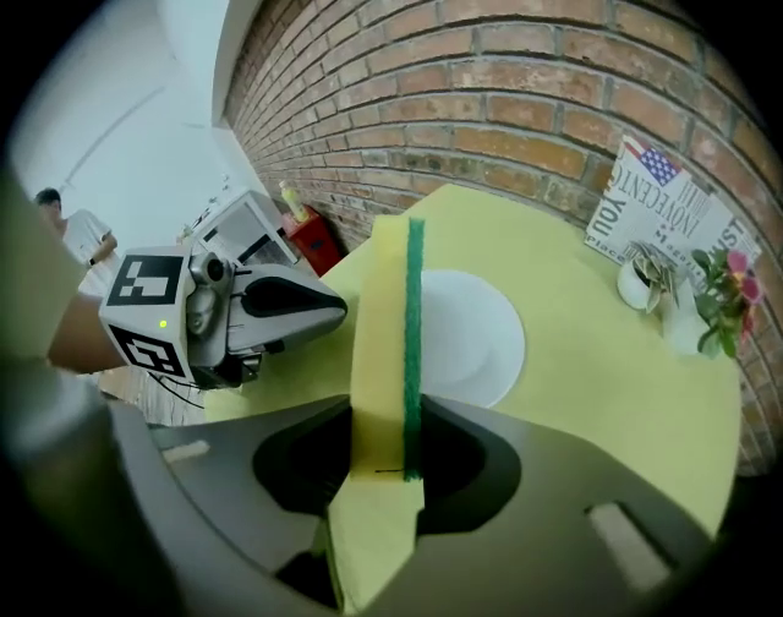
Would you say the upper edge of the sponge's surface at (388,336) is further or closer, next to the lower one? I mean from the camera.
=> Further
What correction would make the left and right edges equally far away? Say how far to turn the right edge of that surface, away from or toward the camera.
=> Turn it 4 degrees away from the camera
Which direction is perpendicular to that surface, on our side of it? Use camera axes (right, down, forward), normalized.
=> x=-0.04, y=-0.39, z=-0.92
